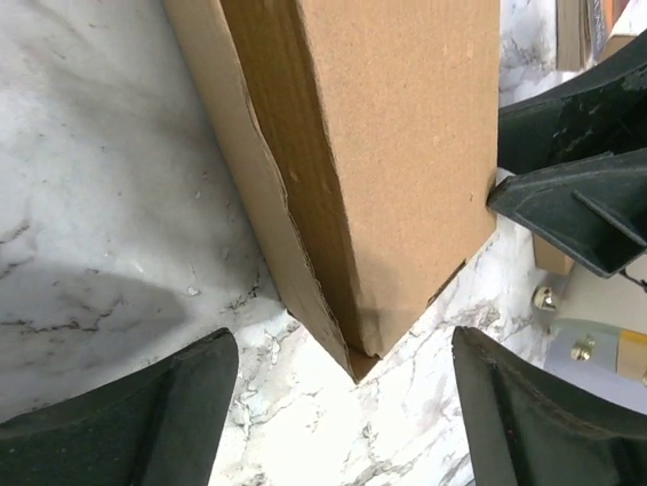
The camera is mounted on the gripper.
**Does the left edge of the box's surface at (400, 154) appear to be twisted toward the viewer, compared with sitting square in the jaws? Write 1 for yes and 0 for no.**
1

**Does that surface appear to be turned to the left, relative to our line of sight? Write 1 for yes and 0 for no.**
0

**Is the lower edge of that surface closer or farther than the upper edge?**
Farther.

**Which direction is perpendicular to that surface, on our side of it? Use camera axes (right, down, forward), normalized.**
x=0.72, y=0.26, z=-0.65

